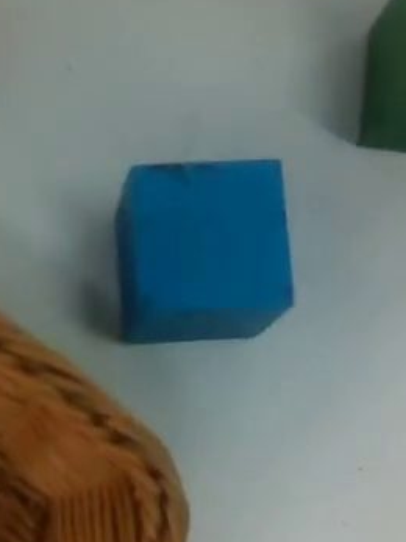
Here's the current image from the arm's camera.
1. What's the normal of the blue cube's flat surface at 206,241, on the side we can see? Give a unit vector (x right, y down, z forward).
(0.16, -0.28, -0.95)
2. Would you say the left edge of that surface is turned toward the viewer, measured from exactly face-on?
yep
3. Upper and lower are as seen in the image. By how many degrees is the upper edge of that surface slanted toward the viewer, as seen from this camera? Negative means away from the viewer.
-18
